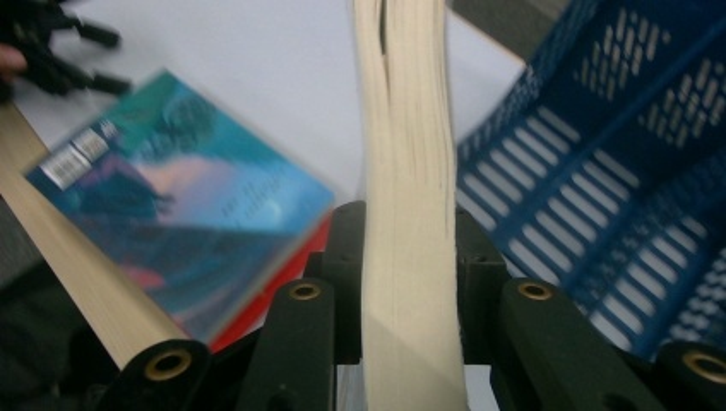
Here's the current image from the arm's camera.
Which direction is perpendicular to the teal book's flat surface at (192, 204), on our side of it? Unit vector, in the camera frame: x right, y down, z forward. [0.04, -0.38, -0.92]
